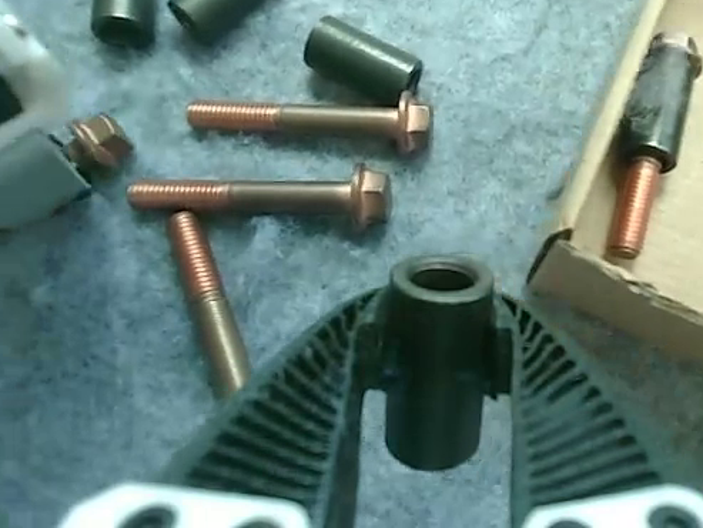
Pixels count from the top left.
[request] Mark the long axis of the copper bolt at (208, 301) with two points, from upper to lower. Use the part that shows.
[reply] (177, 212) and (238, 391)
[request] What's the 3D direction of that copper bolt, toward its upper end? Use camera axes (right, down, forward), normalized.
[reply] [-0.39, -0.86, 0.34]
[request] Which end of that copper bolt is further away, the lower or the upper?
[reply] upper
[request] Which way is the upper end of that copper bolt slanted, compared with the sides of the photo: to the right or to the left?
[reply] left
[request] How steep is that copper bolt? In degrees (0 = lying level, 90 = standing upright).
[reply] 3°
